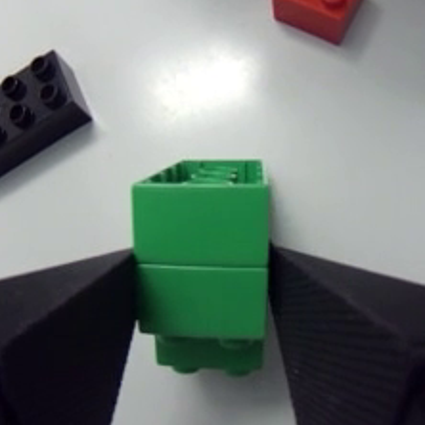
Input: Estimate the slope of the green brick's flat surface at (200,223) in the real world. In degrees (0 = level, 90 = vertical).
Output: 21°
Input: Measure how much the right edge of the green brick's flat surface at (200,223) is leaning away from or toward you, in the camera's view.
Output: Toward by 8°
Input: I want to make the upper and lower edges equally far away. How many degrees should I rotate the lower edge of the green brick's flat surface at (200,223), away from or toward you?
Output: Turn it toward me by 11°
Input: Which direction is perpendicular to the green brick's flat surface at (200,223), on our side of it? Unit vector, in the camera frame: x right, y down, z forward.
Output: [-0.11, 0.17, -0.98]
